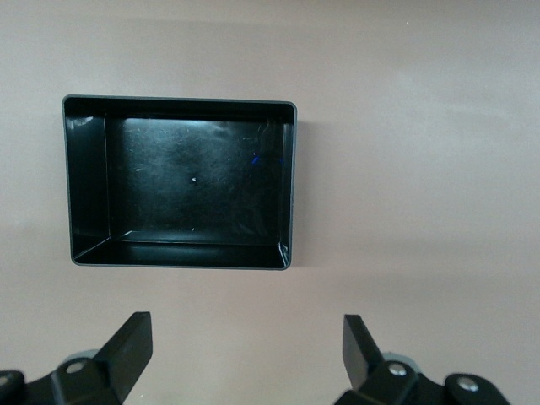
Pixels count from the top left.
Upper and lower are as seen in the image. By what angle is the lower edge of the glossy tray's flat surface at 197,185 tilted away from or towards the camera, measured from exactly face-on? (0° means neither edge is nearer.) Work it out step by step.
Normal (right, down, forward): [0.00, 0.13, -0.99]
Result: 5 deg away

